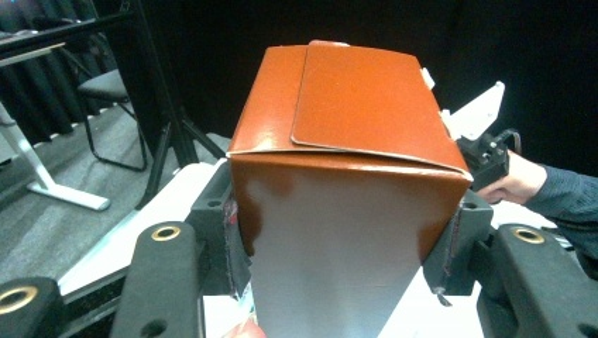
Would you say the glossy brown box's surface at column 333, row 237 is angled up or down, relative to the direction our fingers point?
down
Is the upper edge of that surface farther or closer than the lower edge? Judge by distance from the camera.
closer
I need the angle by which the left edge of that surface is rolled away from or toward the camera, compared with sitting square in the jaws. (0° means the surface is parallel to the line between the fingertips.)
4 degrees away
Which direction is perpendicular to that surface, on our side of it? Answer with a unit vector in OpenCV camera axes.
x=-0.07, y=0.62, z=-0.78
